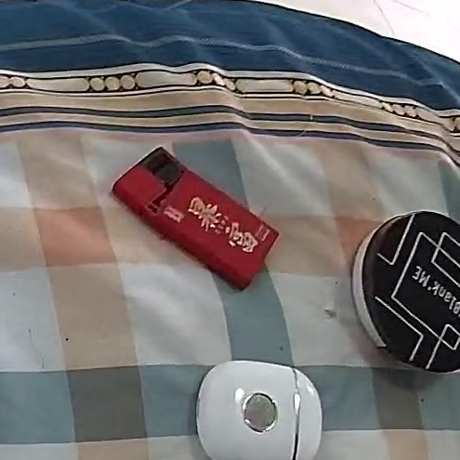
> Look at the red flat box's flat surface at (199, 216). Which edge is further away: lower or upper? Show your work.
Normal (right, down, forward): (0.31, -0.40, -0.86)
Result: upper
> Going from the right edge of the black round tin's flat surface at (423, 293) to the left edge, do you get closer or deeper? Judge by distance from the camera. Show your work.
Normal (right, down, forward): (0.18, -0.15, -0.97)
Result: closer
